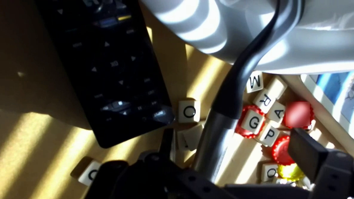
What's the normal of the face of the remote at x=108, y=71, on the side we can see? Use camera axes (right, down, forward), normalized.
[0.30, 0.12, -0.94]
